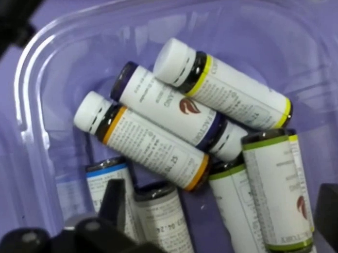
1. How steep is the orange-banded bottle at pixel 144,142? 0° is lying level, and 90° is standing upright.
3 deg.
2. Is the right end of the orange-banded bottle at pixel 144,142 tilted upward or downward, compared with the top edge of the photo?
Down.
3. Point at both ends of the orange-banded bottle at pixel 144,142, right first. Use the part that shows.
207,178 and 79,106
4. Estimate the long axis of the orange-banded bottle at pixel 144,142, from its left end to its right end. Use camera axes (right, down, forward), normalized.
[0.87, 0.49, 0.02]
